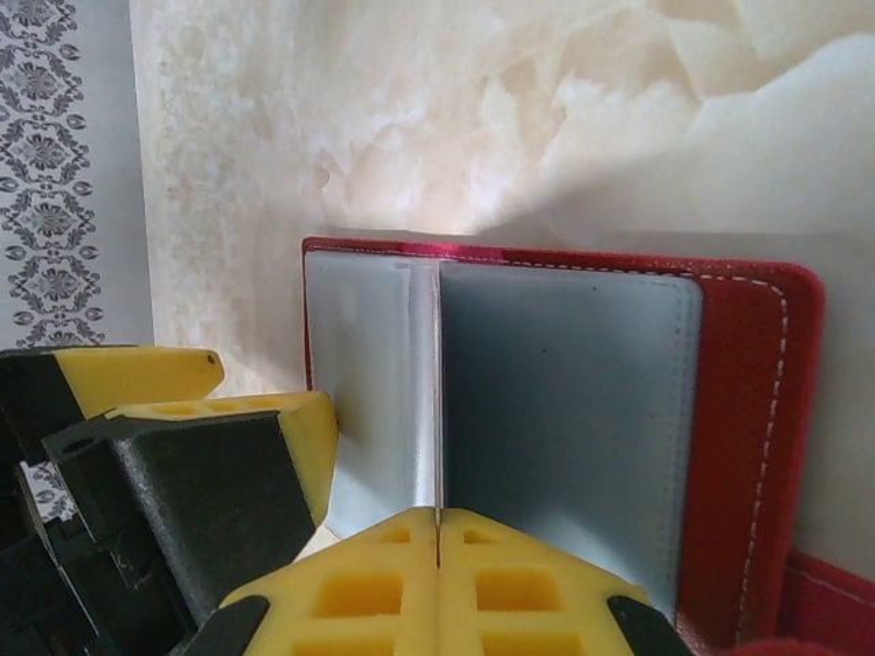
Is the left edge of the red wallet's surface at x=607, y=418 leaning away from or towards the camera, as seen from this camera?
away
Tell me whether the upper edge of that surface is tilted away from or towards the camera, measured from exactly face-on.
towards
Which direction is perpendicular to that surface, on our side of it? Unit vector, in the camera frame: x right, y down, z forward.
x=-0.75, y=0.12, z=-0.65
